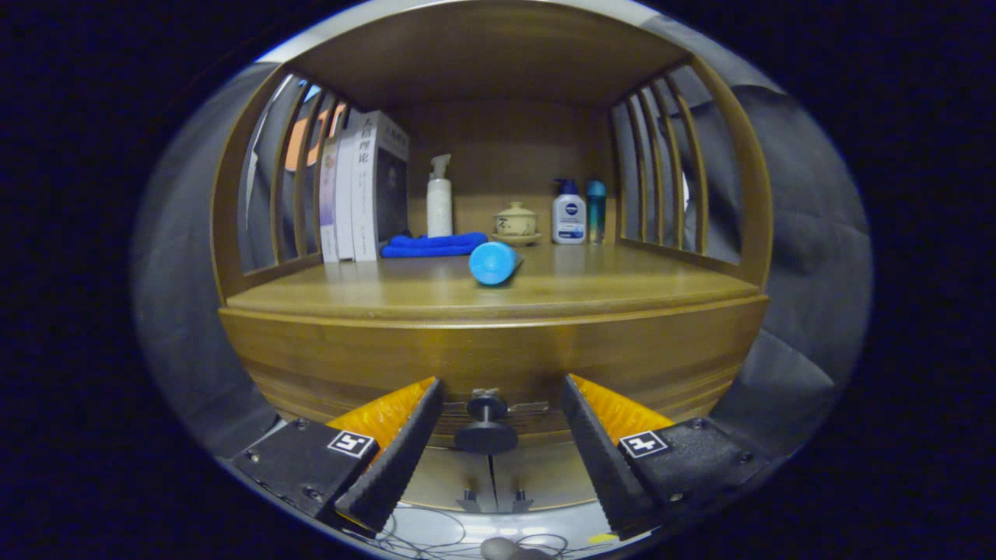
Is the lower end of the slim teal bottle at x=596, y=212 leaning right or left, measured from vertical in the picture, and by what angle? 0°
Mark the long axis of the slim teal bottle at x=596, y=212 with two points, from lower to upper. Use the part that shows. x=596, y=244 and x=596, y=180
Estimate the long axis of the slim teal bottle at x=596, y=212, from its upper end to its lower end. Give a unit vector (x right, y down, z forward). [0.07, 0.93, 0.35]
